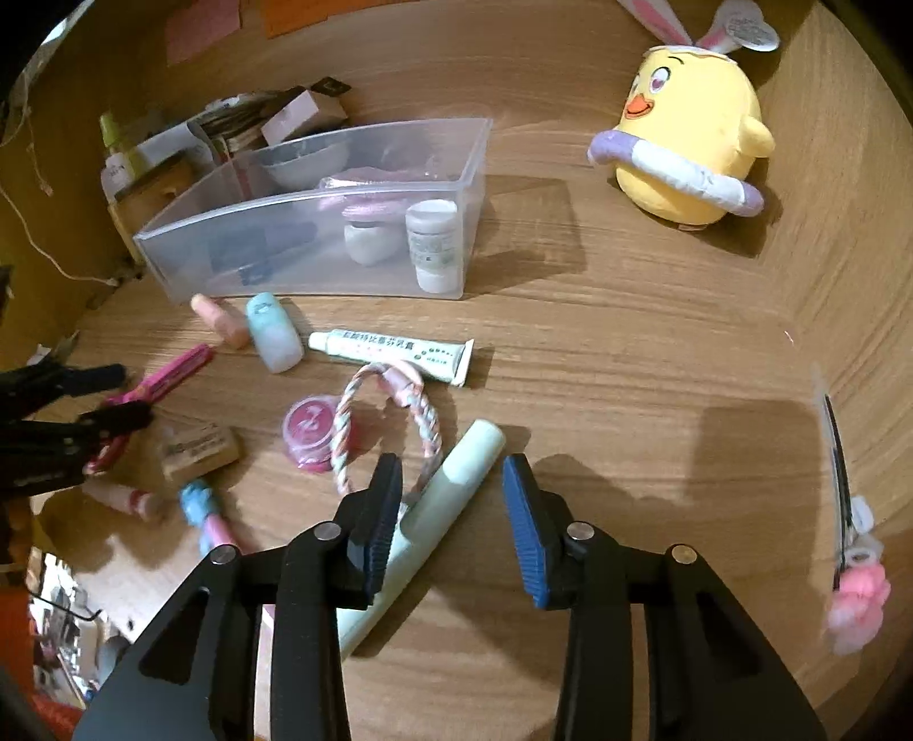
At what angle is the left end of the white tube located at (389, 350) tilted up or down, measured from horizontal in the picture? up by 9 degrees
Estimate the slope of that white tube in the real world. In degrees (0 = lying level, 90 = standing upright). 3 degrees
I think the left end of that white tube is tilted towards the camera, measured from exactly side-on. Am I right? no
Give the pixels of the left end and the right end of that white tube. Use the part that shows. (308, 337) and (469, 364)
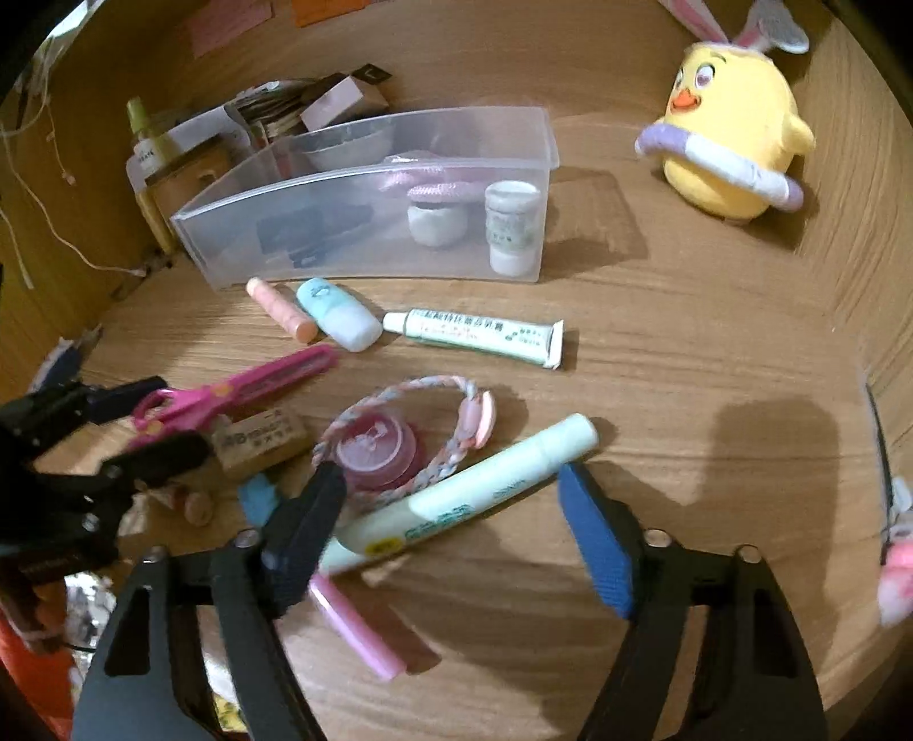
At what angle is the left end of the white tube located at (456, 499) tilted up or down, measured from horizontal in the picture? down by 26 degrees
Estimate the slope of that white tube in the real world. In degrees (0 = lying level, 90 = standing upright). 1 degree
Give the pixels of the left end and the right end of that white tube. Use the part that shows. (314, 559) and (593, 425)
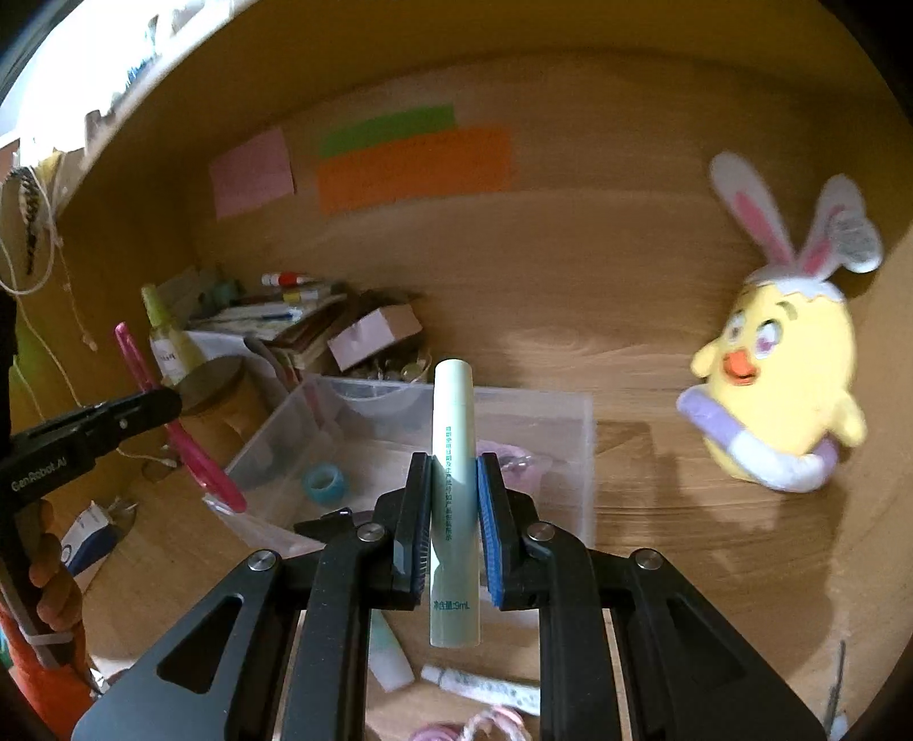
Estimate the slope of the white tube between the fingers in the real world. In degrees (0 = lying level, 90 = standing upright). 21 degrees
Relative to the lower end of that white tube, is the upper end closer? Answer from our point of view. no
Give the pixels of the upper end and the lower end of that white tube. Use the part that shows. (453, 359) and (456, 647)
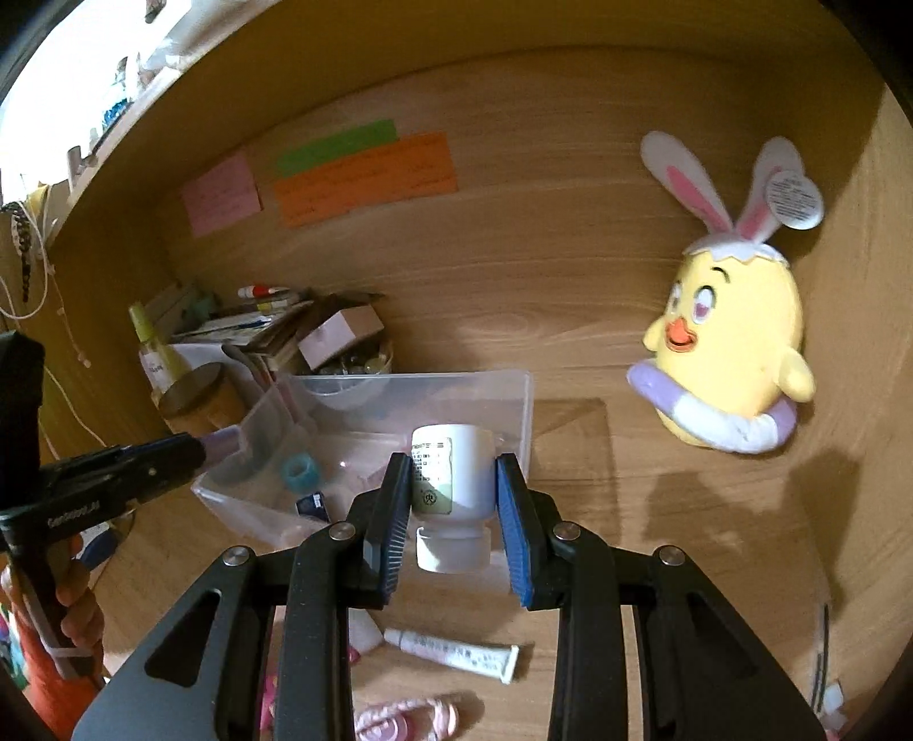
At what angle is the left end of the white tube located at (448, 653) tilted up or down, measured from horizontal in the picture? up by 14 degrees
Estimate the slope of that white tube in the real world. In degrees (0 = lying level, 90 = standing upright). 3 degrees
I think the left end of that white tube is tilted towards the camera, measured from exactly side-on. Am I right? no
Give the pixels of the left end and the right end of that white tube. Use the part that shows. (383, 633) and (515, 666)
